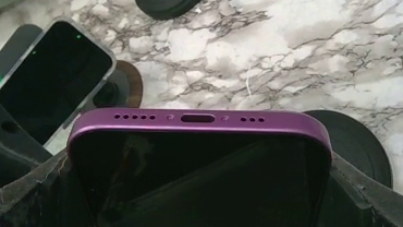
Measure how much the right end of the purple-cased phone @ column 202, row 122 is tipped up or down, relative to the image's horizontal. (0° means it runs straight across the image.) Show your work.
Ends: right column 331, row 125; left column 69, row 119
Result: Down by 1 degree

